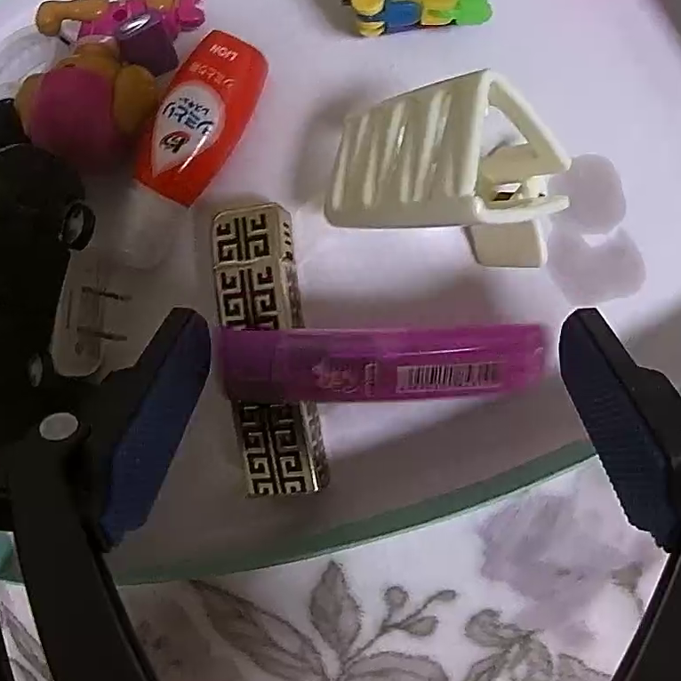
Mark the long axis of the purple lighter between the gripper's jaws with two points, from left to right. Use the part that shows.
(217, 368) and (546, 354)
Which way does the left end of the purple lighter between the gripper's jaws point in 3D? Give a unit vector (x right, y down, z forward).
x=-0.98, y=0.04, z=0.18
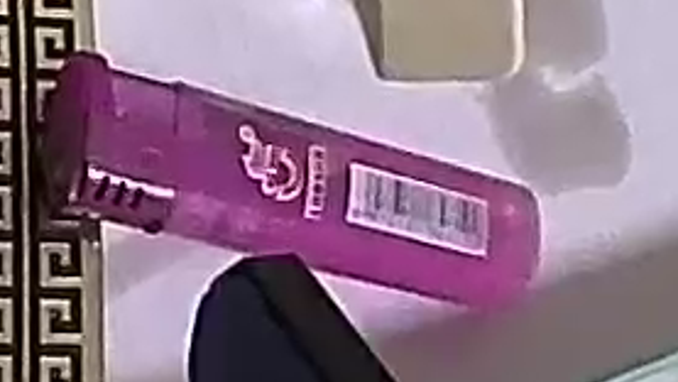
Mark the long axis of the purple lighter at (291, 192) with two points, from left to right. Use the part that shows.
(43, 120) and (537, 260)
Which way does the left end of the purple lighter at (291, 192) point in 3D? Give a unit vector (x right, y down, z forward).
x=-0.79, y=-0.23, z=-0.57
